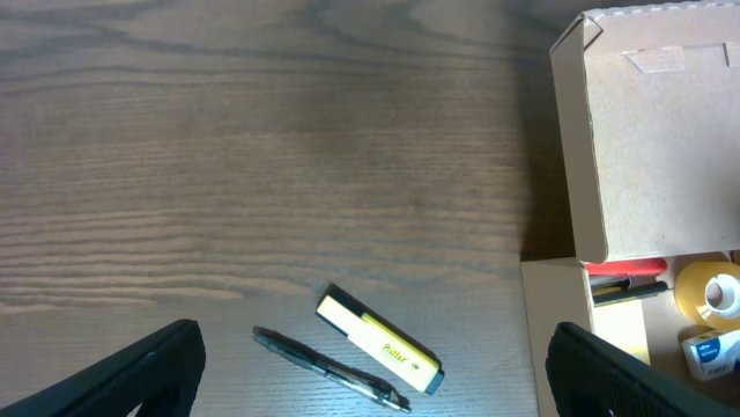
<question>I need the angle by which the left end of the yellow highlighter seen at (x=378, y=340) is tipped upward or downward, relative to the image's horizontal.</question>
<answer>38° upward</answer>
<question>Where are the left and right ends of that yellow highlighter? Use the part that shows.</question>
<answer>(x=323, y=297) and (x=438, y=386)</answer>
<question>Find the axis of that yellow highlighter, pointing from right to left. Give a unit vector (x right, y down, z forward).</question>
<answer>x=-0.80, y=-0.60, z=0.07</answer>
